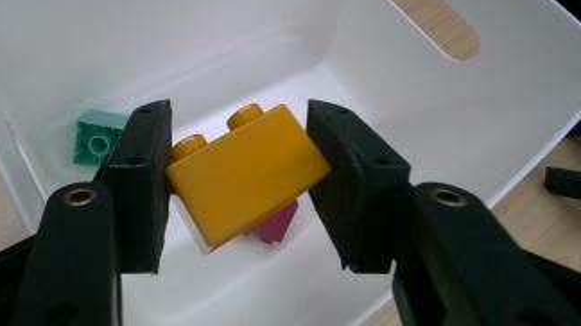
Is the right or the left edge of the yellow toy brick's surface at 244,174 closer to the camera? left
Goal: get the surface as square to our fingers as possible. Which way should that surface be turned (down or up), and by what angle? turn it 41° down
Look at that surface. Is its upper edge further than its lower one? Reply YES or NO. YES
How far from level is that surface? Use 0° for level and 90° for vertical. 6°
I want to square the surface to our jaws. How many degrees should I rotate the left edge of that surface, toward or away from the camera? turn it 3° away from the camera
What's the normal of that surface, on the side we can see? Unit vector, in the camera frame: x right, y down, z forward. (0.26, -0.28, -0.92)
